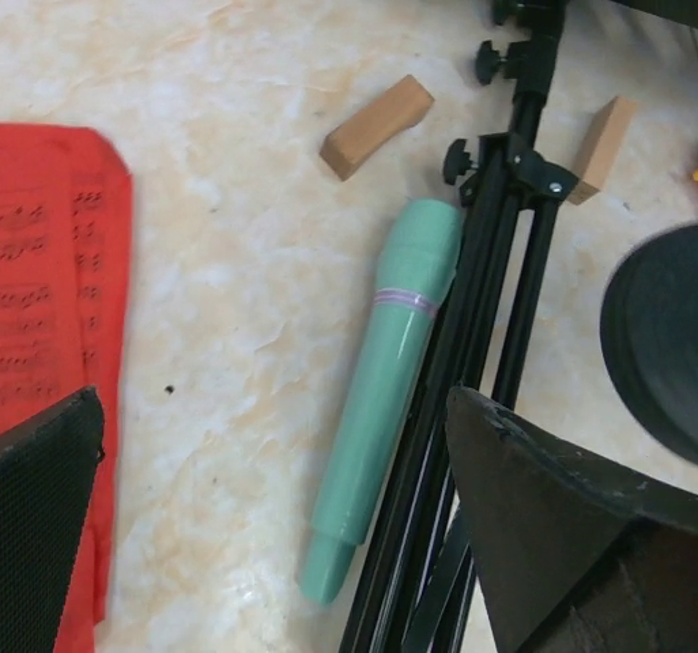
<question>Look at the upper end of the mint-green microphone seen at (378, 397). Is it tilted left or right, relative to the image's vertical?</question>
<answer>Right</answer>
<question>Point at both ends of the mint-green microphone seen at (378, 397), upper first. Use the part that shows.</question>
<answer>(437, 200) and (316, 600)</answer>
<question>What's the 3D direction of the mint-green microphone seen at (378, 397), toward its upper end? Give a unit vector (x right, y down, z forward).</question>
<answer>x=0.29, y=-0.94, z=0.20</answer>
